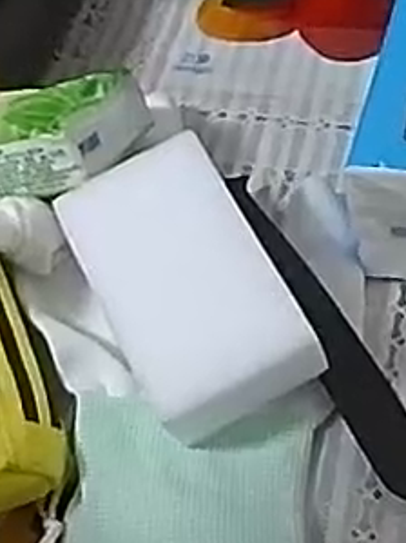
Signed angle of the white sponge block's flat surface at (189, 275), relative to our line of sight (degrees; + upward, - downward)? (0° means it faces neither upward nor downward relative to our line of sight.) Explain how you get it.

Normal (right, down, forward): x=-0.22, y=-0.36, z=-0.91
Result: 22

